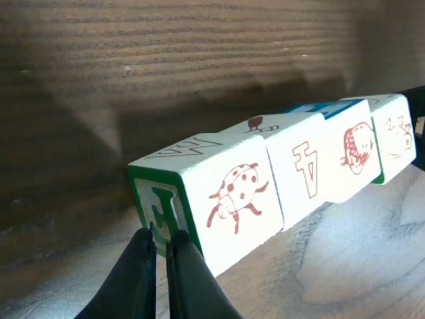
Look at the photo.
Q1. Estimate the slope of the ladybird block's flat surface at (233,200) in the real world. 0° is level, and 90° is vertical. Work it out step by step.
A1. Normal (right, down, forward): (0.63, 0.02, -0.78)
Up: (0.65, 0.05, -0.75)
Result: 3 degrees

